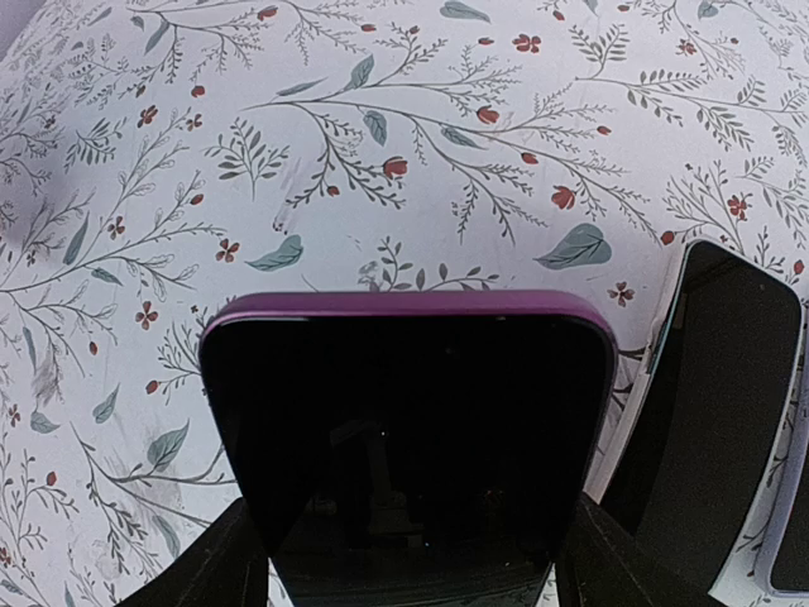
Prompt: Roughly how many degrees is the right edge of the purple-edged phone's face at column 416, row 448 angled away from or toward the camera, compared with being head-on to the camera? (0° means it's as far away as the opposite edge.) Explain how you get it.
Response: Normal (right, down, forward): [0.00, 0.37, -0.93]
Result: 2 degrees away from the camera.

